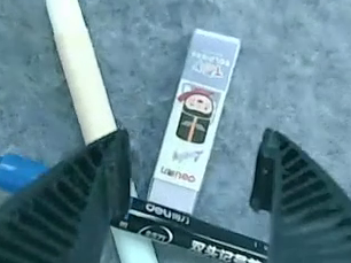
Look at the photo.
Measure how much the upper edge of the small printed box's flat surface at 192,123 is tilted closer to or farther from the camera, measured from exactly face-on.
closer by 6 deg
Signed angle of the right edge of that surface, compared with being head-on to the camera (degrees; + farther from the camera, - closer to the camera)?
-5
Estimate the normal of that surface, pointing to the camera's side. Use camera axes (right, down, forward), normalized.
(-0.12, 0.12, -0.99)
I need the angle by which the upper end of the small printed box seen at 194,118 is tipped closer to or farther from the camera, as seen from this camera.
closer by 7 deg
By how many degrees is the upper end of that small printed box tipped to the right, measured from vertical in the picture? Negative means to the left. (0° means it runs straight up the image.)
16
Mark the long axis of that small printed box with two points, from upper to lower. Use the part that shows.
217,33 and 169,207
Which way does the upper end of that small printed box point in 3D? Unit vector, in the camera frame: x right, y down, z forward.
(0.27, -0.95, -0.14)
